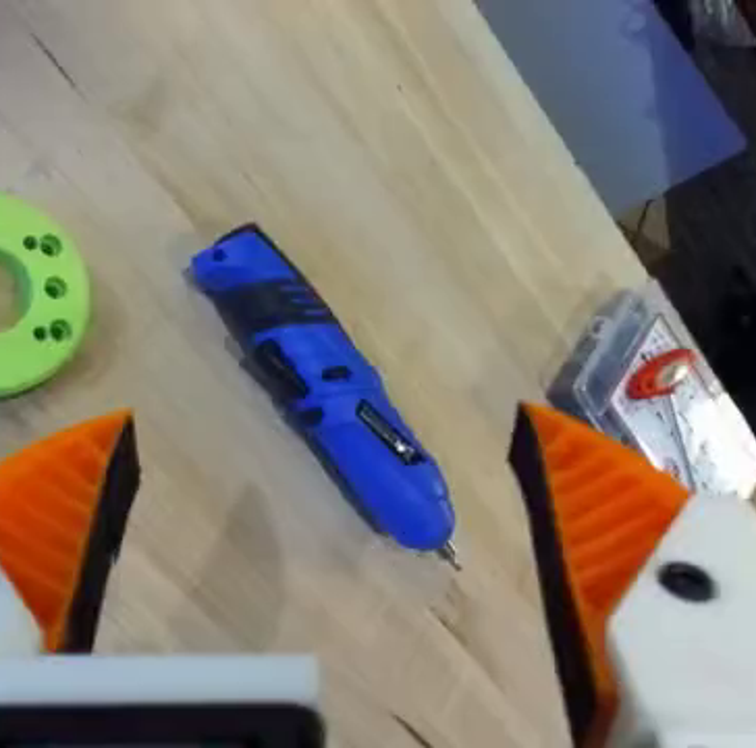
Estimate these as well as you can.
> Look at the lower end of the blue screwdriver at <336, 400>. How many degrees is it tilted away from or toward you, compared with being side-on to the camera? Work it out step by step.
Ends: lower <451, 570>; upper <225, 234>
Axis, upper to lower (right, down, forward): [0.53, 0.81, 0.25]
Result: 15 degrees away
